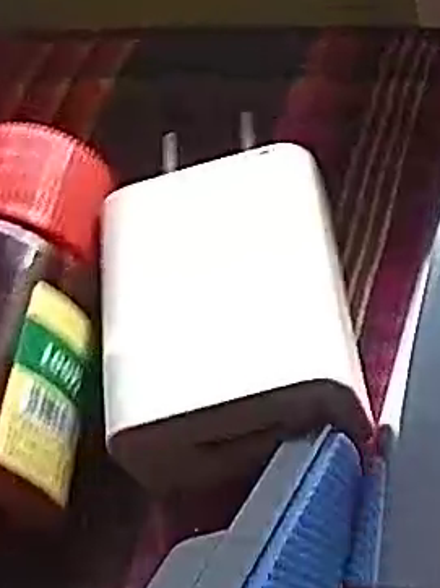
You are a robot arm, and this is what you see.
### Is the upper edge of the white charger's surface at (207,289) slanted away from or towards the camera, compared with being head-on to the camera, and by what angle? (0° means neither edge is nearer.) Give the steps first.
Normal (right, down, forward): (-0.31, -0.56, -0.77)
Result: 37 degrees away from the camera

